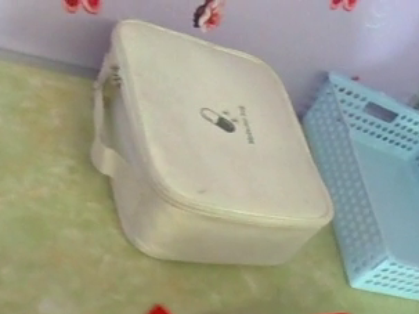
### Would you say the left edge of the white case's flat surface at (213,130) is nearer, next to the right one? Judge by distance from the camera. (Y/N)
Y

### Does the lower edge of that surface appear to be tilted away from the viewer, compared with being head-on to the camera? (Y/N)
N

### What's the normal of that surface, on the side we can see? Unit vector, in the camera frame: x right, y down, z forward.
[0.46, -0.65, -0.60]

